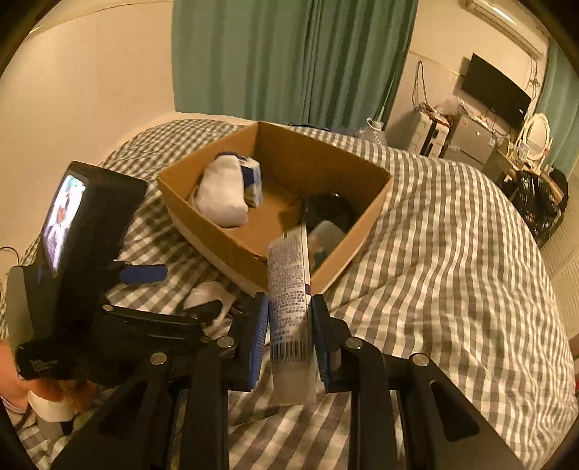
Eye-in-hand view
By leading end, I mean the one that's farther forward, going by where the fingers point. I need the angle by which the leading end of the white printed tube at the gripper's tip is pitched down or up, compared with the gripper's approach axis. 41° up.
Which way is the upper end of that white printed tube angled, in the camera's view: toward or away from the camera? Away.
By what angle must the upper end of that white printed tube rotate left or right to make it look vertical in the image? Turn it 3° right.
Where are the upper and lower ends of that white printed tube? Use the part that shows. <285, 225> and <295, 404>
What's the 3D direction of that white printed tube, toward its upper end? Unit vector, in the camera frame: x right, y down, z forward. x=-0.05, y=-0.81, z=0.59
